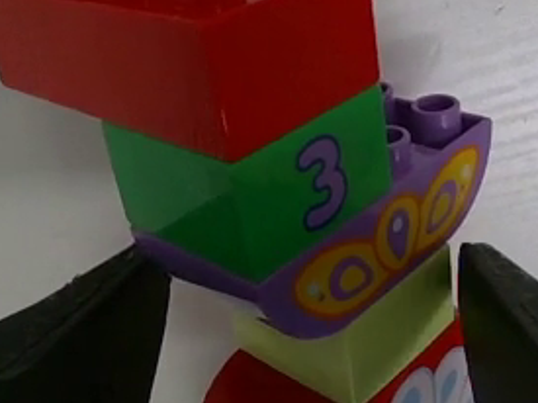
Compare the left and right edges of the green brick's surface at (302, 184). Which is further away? Right.
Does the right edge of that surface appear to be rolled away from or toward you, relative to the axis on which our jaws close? Away.
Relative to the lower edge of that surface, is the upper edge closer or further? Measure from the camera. Closer.
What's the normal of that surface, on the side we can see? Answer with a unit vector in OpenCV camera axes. [0.58, 0.33, -0.75]
